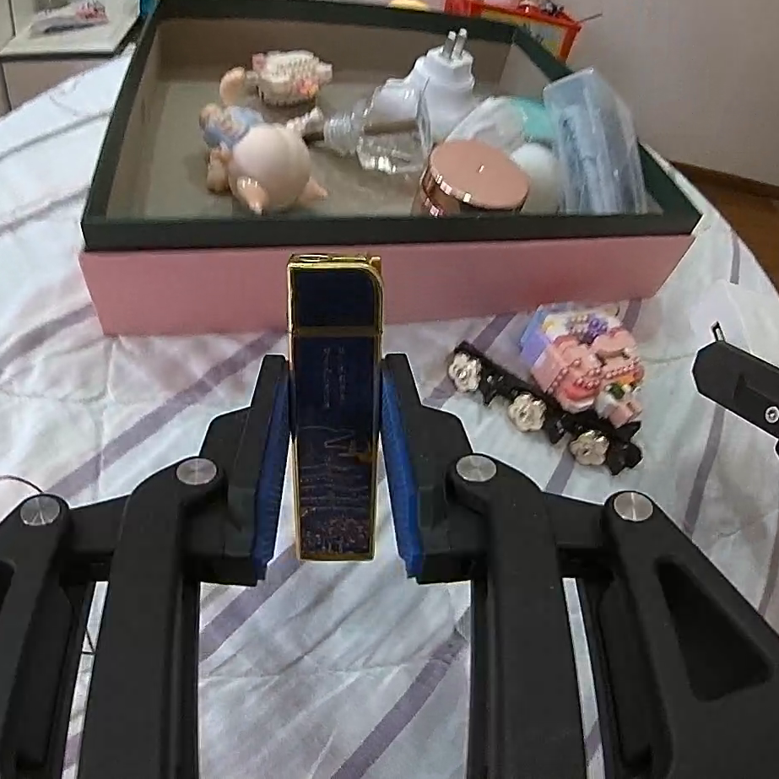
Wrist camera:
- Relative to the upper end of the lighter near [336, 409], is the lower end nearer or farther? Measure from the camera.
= farther
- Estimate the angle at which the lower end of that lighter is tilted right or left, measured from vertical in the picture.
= right by 1°
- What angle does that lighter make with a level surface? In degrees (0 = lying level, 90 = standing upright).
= 46°
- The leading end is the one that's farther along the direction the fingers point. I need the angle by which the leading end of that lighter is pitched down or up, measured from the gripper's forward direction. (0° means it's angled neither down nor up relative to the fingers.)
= up by 75°
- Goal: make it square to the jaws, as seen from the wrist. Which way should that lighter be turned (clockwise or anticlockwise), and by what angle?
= turn it clockwise by 2°
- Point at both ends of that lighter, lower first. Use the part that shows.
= [339, 561] and [332, 254]
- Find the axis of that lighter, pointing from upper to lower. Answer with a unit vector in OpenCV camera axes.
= x=0.00, y=0.95, z=0.30
